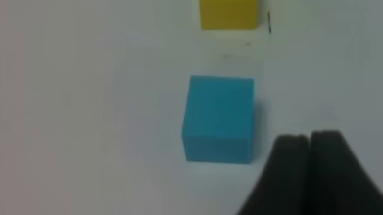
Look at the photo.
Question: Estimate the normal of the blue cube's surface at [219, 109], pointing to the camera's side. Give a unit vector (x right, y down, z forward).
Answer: [-0.06, -0.49, -0.87]

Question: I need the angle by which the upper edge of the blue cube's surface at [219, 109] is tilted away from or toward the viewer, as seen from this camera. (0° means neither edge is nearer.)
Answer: 29° away from the viewer.

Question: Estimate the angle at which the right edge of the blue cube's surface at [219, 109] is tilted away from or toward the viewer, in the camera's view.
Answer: 2° toward the viewer.

